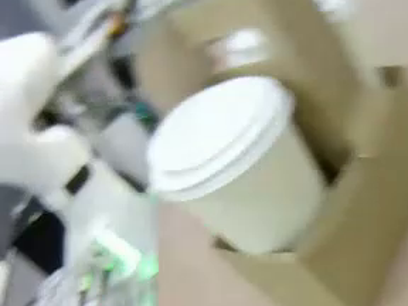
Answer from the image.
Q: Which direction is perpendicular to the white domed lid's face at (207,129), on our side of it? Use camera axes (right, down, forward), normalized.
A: [-0.53, -0.66, -0.52]
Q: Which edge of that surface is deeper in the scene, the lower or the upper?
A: upper
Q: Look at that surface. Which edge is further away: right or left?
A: left
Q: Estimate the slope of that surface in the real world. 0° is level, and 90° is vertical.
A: 7°
